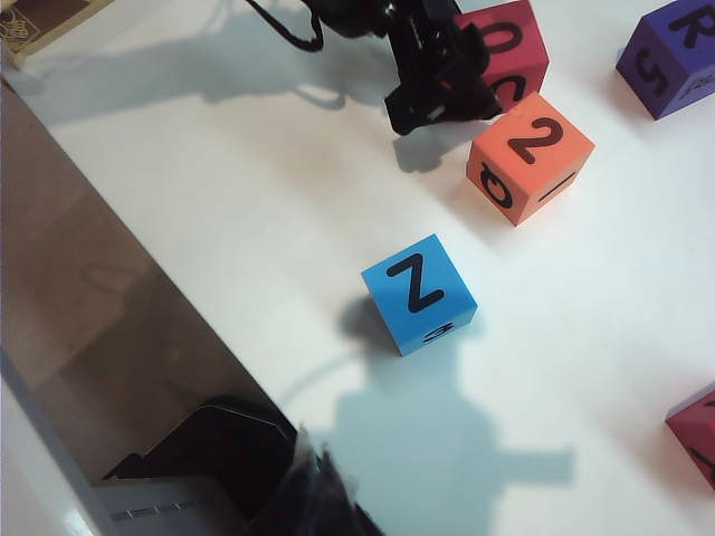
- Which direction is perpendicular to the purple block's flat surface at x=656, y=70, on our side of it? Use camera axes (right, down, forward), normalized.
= (-0.90, 0.43, -0.01)
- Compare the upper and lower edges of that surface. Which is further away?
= lower
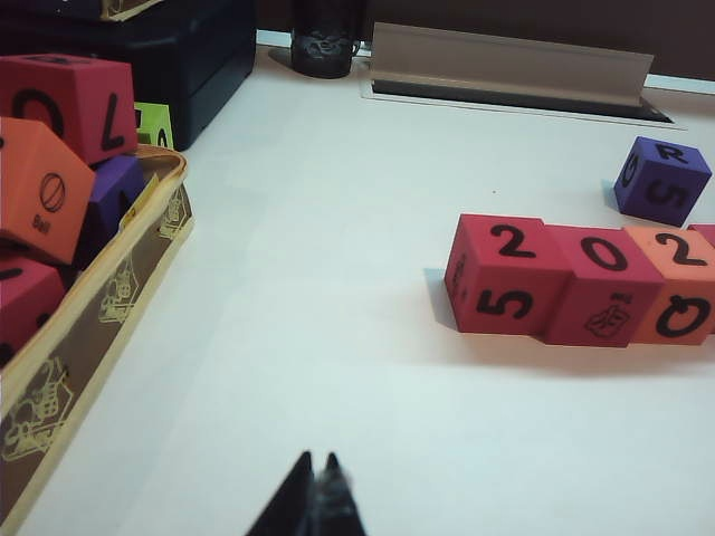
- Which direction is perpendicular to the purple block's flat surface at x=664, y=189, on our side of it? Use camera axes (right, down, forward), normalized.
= (-0.29, 0.56, -0.77)
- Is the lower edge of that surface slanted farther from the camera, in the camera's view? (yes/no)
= yes
